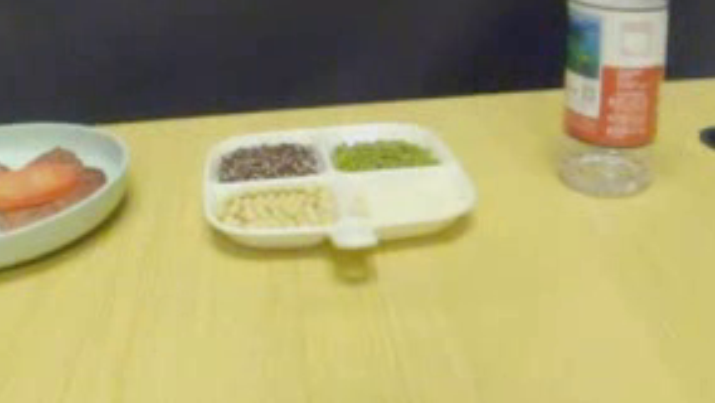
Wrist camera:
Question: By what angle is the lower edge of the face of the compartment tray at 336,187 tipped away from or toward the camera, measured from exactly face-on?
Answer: 64° toward

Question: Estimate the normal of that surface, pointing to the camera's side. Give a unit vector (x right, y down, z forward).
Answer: x=-0.03, y=-0.89, z=-0.46

